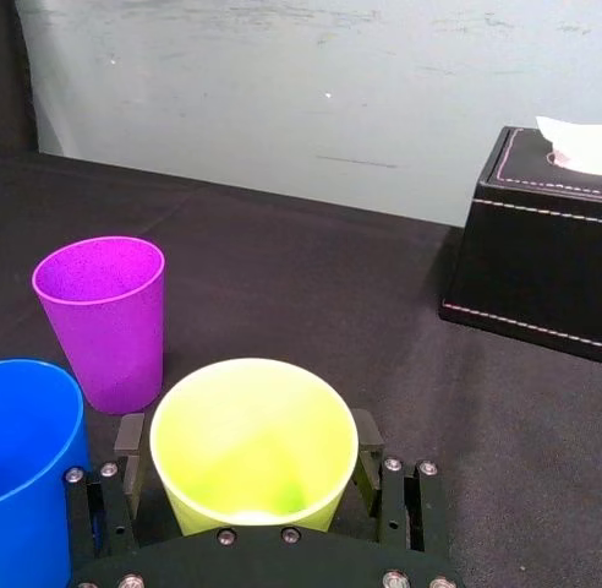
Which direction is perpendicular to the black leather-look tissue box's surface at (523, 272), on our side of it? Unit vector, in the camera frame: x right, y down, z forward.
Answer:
(-0.41, 0.52, -0.75)
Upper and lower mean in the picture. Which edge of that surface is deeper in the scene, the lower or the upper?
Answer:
the lower edge
